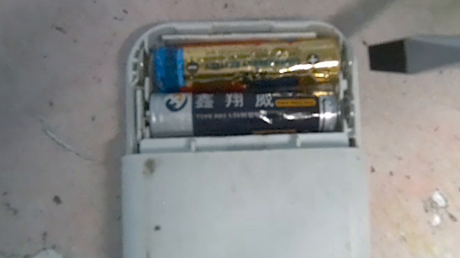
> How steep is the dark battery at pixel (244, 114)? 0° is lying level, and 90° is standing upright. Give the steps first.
Ends: right (339, 113); left (148, 115)
Axis, left to right (right, down, forward): [1.00, -0.01, 0.00]
Up: [0.00, -0.14, -0.99]
Result: 0°
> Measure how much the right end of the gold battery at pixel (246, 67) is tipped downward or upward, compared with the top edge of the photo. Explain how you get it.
Ends: right (341, 64); left (152, 70)
Result: Up by 2°
